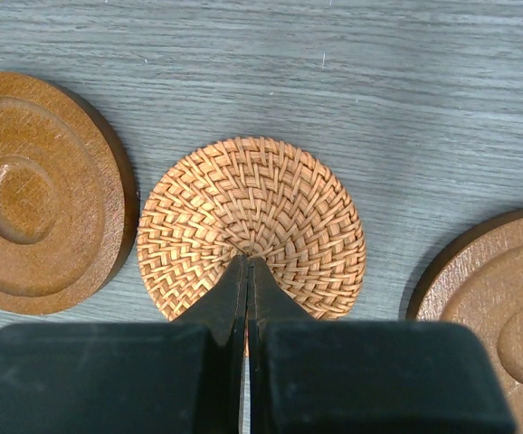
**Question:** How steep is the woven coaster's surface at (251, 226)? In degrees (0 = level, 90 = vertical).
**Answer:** 0 degrees.

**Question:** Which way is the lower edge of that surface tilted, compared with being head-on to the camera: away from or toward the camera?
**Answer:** Away.

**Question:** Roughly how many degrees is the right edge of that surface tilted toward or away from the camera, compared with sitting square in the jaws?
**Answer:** 8 degrees toward.

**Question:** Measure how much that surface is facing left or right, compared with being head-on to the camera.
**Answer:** 8 degrees left.

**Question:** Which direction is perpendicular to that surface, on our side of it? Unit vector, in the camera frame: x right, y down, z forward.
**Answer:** [-0.12, 0.19, -0.98]

